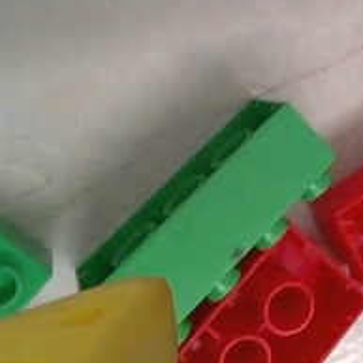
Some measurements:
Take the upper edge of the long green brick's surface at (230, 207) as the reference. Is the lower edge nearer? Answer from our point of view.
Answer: No.
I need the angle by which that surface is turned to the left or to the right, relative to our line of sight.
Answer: Right by 13 degrees.
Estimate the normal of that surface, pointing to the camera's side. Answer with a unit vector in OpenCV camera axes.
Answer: x=0.15, y=0.12, z=-0.98
